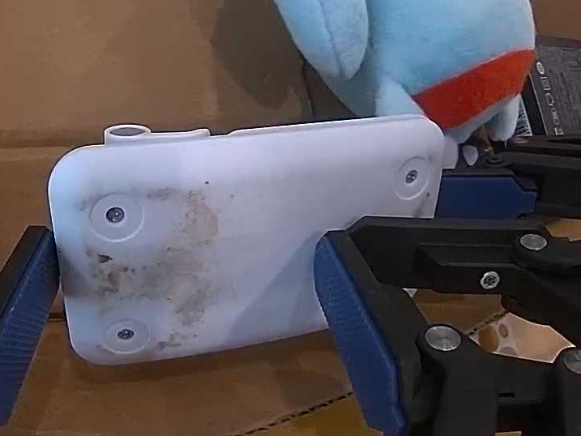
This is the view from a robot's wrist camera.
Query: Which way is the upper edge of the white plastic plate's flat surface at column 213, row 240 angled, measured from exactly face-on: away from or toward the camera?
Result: Toward the camera
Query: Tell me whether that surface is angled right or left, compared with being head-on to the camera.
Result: Right
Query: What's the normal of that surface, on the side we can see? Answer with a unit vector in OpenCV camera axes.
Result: x=0.36, y=0.43, z=-0.83
